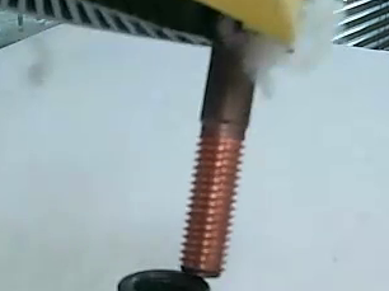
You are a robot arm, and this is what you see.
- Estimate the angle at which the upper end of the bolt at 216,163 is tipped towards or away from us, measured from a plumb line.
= 26° away from us
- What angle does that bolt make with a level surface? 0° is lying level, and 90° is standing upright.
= 61°
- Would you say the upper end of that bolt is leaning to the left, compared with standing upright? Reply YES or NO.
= NO
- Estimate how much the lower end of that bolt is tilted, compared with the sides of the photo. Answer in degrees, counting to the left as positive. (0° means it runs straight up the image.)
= 9
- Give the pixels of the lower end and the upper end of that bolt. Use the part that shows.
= 199,276 and 235,43
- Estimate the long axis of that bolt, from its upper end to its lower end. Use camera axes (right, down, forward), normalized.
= [-0.15, 0.99, -0.01]
